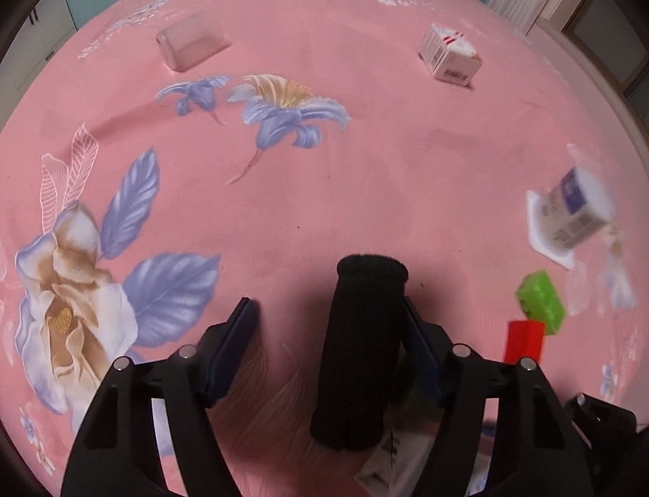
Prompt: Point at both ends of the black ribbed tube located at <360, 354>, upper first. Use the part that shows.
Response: <374, 254> and <340, 450>

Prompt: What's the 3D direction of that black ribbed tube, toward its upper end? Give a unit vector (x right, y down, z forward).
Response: x=0.17, y=-0.93, z=0.33

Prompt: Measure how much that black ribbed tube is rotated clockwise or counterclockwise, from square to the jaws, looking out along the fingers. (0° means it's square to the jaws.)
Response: Clockwise by 12 deg

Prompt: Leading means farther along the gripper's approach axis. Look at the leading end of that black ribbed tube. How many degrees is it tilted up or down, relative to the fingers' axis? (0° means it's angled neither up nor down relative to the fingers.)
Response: Up by 53 deg

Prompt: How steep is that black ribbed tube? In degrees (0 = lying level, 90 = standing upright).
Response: 2 deg

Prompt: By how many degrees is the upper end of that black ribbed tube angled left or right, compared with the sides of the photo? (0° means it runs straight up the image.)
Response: Right by 10 deg

